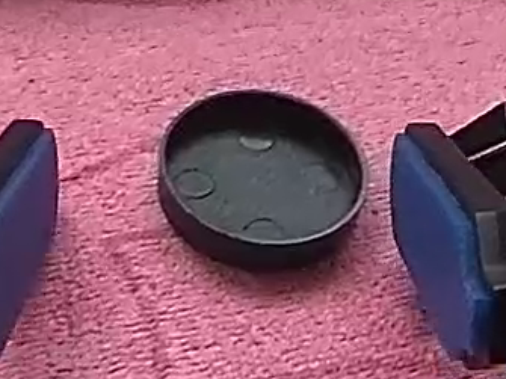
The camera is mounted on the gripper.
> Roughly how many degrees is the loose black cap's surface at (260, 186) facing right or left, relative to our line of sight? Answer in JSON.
{"direction": "right", "degrees": 7}
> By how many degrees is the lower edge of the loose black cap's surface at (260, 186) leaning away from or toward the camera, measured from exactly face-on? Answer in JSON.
{"direction": "toward", "degrees": 42}
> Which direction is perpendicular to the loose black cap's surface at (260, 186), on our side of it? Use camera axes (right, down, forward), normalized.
(0.09, -0.66, -0.74)
